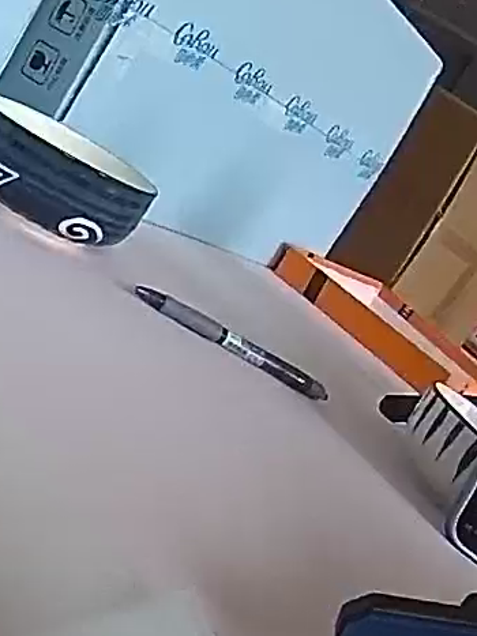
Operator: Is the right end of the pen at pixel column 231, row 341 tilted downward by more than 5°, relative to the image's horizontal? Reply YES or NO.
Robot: YES
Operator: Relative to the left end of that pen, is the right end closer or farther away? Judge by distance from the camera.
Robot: Farther away
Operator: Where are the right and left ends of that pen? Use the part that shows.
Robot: column 327, row 398 and column 133, row 287
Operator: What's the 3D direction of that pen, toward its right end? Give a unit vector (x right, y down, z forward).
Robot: (0.79, 0.45, 0.43)
